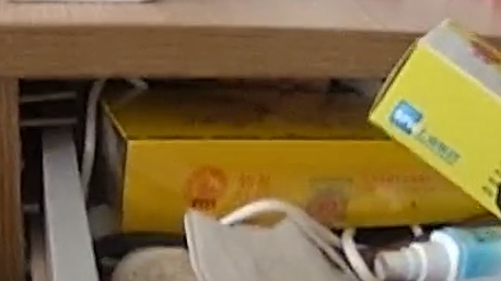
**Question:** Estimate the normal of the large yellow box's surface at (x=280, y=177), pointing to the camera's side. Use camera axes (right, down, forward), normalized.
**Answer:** x=0.36, y=0.25, z=-0.90

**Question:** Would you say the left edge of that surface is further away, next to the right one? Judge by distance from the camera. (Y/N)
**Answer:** N

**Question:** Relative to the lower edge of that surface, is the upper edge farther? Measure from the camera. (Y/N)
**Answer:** N

